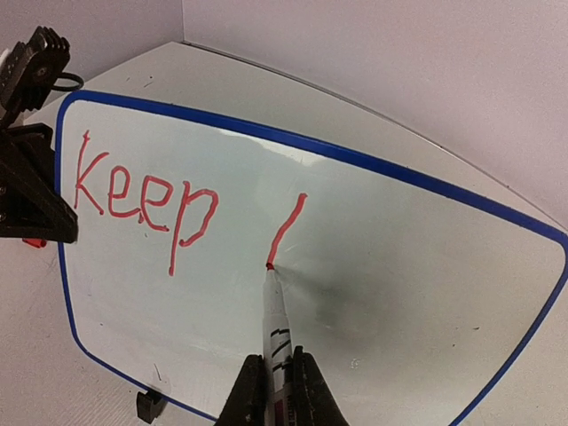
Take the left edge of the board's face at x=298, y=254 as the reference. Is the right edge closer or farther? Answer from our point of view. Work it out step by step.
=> Normal (right, down, forward): (-0.20, 0.30, -0.93)
Result: closer
